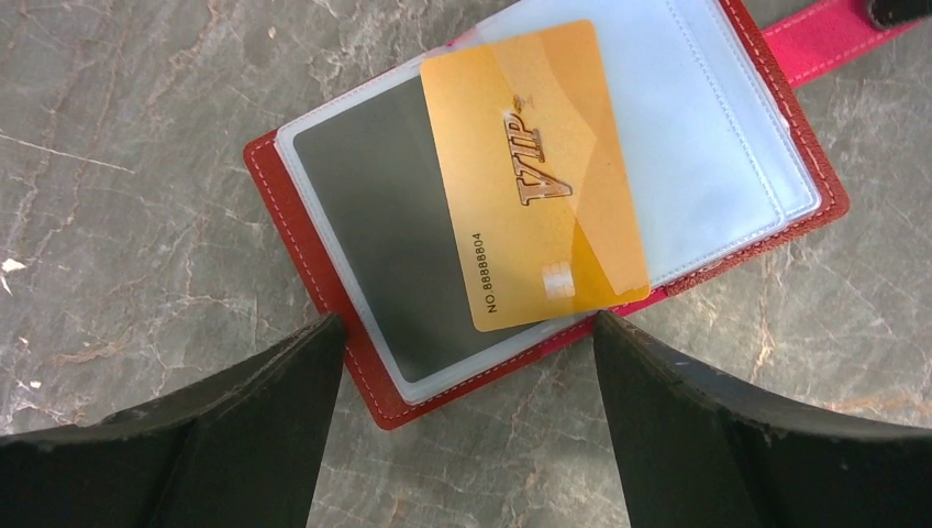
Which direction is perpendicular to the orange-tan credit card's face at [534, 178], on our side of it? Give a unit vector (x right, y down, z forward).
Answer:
x=-0.12, y=-0.01, z=-0.99
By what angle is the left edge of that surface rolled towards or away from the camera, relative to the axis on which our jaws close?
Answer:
Away by 6 degrees
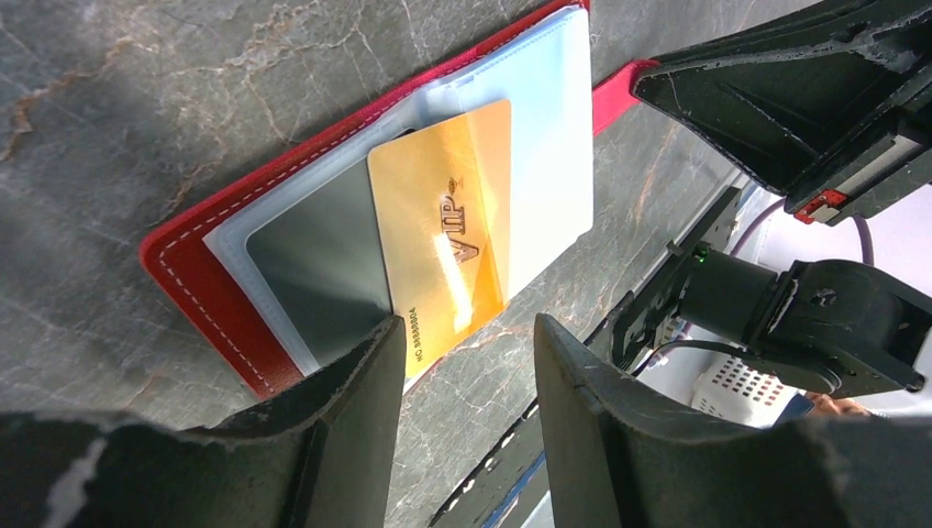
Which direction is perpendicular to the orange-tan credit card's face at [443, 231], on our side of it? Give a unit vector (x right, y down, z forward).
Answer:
x=0.68, y=0.39, z=-0.62
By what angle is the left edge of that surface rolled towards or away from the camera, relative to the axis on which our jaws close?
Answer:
Towards by 43 degrees
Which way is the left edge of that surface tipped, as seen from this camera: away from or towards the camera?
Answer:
Towards
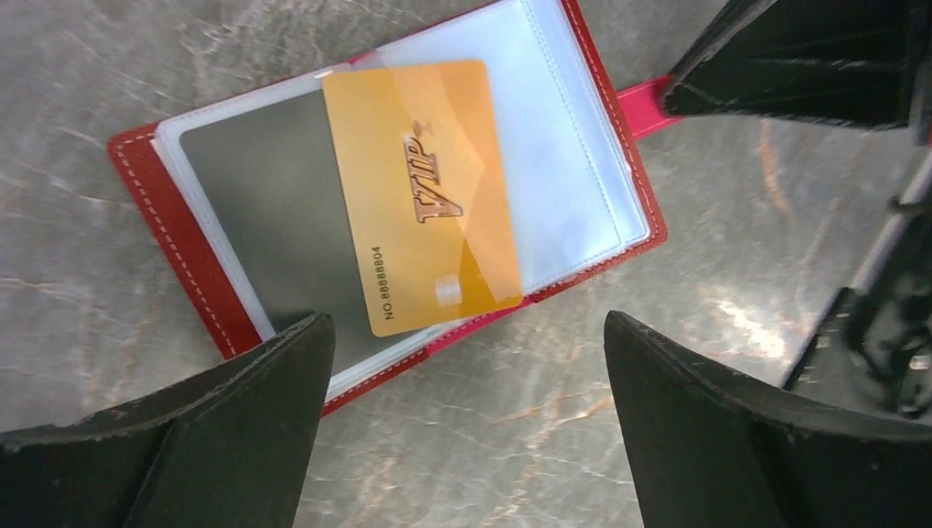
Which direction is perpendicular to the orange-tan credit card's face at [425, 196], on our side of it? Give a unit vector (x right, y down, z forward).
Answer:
x=0.27, y=0.05, z=-0.96
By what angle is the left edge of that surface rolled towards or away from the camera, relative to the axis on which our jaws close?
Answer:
Towards by 17 degrees
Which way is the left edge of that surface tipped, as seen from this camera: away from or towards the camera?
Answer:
Towards
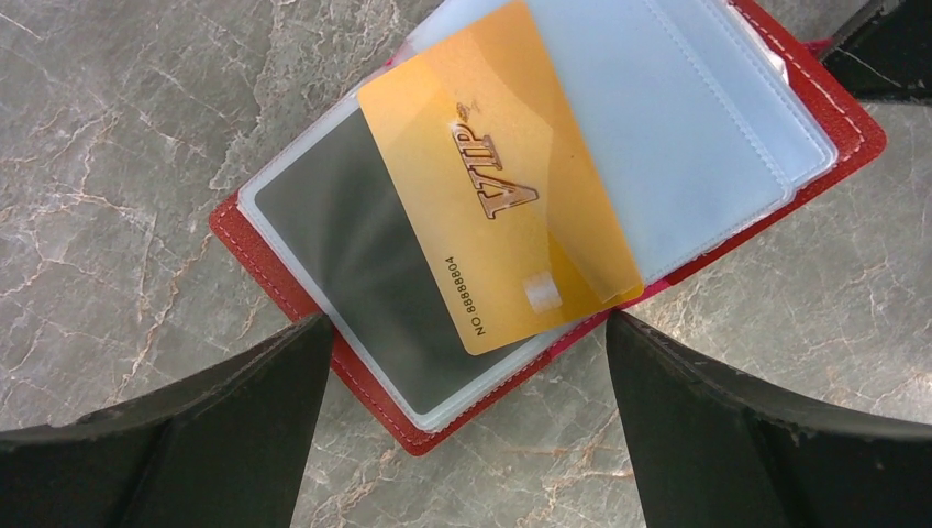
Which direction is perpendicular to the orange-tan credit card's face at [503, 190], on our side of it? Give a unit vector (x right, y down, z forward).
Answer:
x=-0.19, y=0.13, z=-0.97
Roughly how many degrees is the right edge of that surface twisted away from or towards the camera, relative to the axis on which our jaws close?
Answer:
Towards by 10 degrees
